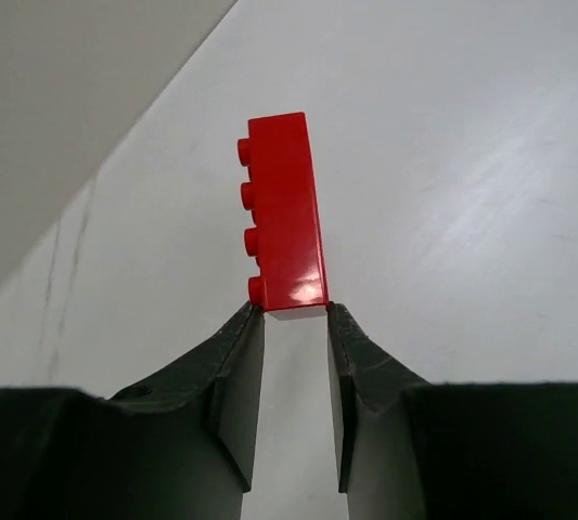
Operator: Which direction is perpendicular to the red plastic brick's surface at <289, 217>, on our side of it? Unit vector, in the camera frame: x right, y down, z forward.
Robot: [-0.21, -0.22, -0.95]
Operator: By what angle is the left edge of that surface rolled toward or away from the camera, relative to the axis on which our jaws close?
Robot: 9° away
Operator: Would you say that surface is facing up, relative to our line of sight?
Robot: yes
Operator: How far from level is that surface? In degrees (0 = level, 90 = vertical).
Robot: 5°
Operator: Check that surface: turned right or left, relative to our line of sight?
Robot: left
